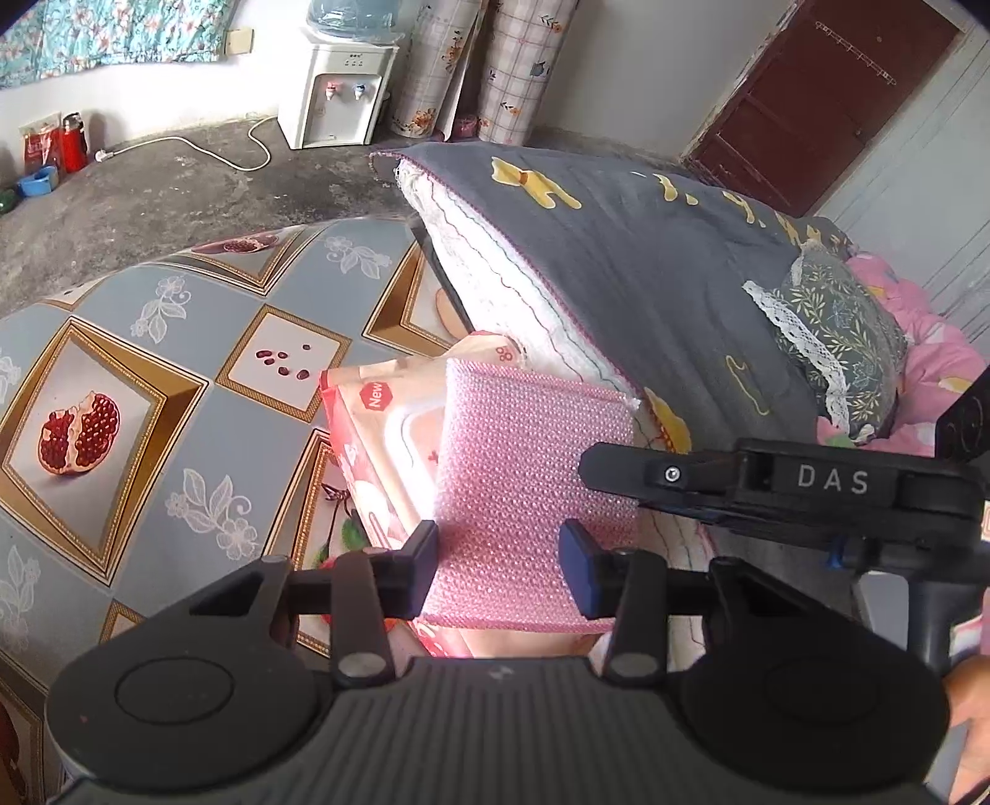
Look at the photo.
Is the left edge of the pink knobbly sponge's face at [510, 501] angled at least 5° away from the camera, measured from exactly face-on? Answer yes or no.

No.

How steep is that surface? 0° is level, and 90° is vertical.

24°.

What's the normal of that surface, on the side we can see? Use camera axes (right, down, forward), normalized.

x=0.19, y=-0.17, z=-0.97

